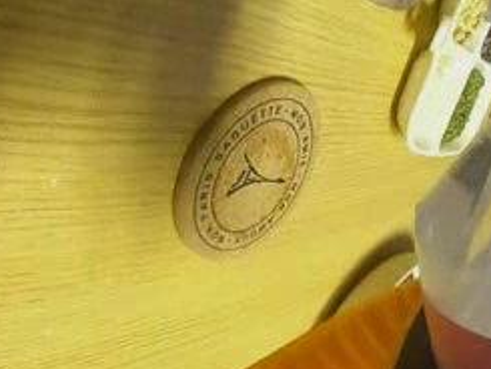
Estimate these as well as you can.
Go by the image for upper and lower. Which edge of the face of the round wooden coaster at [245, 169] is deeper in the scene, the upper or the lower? The lower edge
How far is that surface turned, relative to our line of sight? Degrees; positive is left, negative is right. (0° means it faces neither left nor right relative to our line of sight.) -50
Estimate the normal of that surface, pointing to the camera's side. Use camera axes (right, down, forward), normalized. (0.72, 0.34, -0.60)
